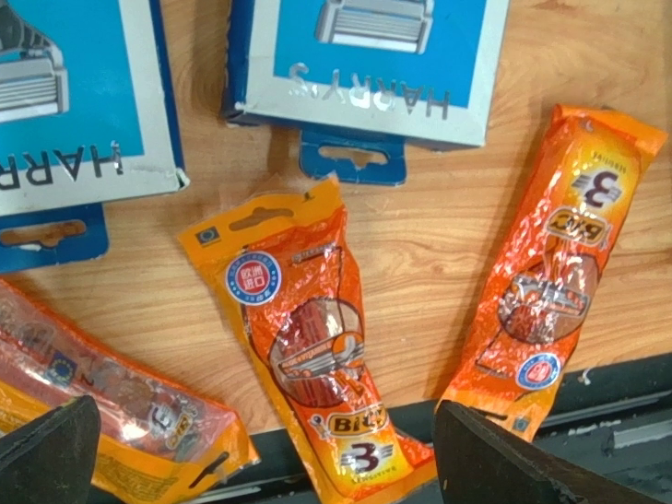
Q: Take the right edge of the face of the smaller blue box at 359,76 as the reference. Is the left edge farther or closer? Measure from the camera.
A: closer
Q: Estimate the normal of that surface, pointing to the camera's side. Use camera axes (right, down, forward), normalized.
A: x=0.40, y=0.07, z=-0.92
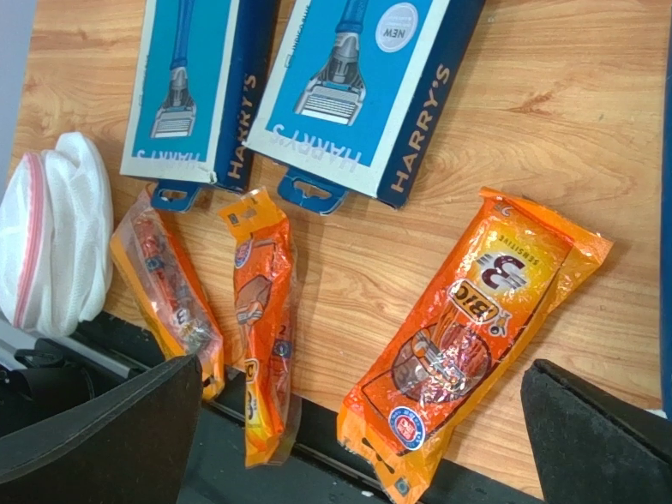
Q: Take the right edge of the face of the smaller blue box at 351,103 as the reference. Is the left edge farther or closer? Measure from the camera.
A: farther
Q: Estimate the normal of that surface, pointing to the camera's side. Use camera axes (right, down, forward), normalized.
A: x=-0.59, y=-0.15, z=-0.80
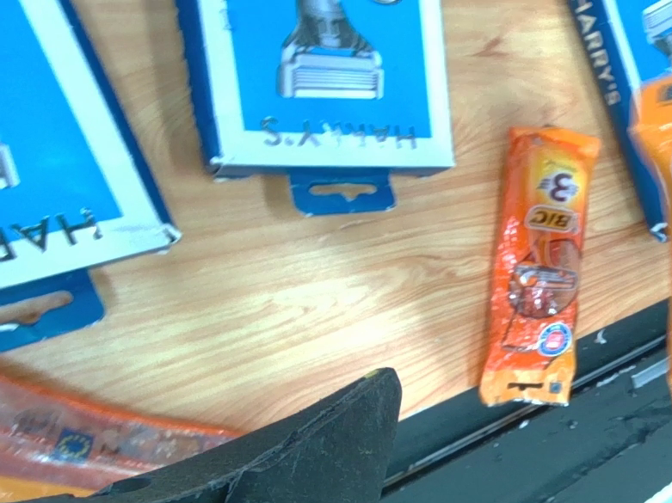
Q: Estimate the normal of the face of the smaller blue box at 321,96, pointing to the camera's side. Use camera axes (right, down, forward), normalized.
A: x=0.28, y=-0.05, z=-0.96
